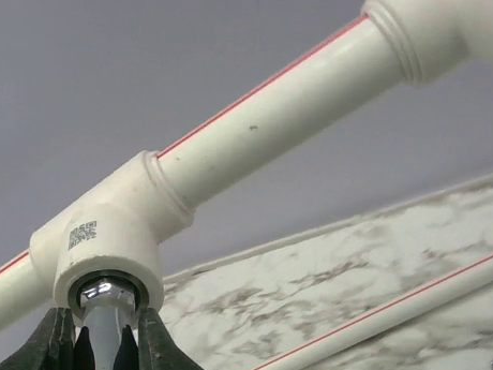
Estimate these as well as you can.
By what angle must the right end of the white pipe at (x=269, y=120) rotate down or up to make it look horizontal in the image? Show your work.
Ends: right (x=387, y=39); left (x=171, y=186)
Result: turn it 34° down

